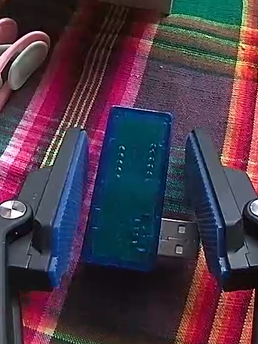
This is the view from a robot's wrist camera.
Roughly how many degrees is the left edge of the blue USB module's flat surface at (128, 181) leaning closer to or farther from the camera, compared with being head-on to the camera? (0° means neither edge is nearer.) 2 degrees farther from the camera.
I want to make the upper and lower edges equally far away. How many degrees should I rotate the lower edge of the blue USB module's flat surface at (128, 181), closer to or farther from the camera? Turn it 13 degrees farther from the camera.
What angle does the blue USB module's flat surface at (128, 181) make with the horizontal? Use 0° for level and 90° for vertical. 5 degrees.
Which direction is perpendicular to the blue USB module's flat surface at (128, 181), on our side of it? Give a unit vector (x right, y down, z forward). (-0.04, -0.24, -0.97)
